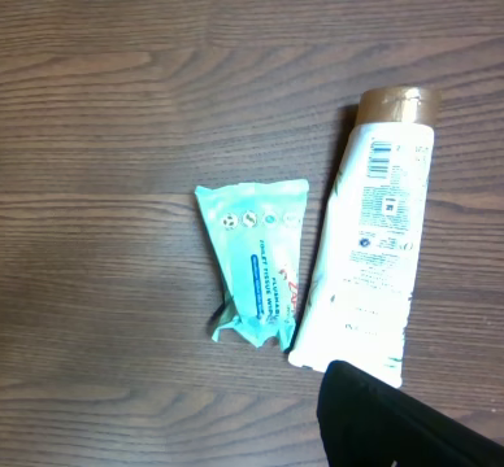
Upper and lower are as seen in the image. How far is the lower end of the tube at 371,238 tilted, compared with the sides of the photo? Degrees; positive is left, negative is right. 10
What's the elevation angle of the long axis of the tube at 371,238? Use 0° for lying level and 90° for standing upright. 6°.
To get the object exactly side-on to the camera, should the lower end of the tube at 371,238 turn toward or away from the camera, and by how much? Turn it toward the camera by 1°.
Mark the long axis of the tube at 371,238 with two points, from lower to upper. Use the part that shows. 344,379 and 398,88
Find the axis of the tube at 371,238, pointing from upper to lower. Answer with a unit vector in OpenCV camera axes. [-0.14, 0.99, 0.04]
